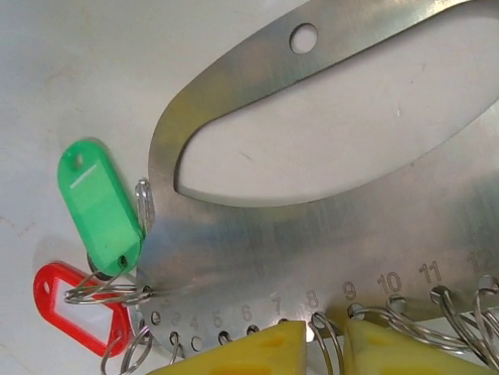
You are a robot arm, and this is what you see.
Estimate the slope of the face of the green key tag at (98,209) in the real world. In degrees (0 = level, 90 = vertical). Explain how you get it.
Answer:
Normal (right, down, forward): x=-0.47, y=-0.02, z=-0.88
Up: x=-0.52, y=0.01, z=-0.85
Result: 4 degrees
